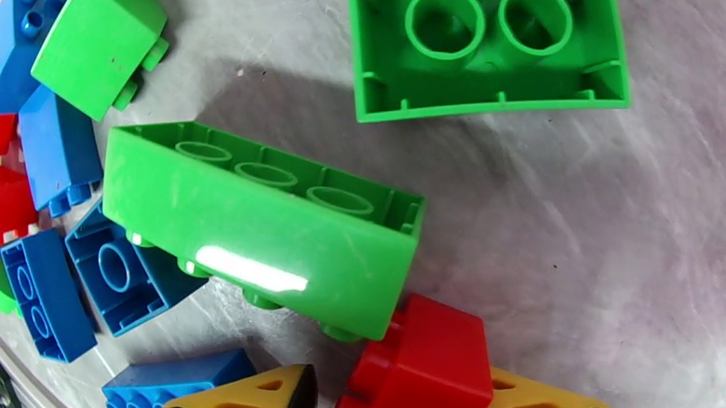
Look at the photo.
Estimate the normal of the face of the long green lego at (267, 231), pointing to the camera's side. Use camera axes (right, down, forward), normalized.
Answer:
x=-0.18, y=0.18, z=-0.97
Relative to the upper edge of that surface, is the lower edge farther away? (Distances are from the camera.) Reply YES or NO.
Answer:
YES
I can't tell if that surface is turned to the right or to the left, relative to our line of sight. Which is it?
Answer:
left
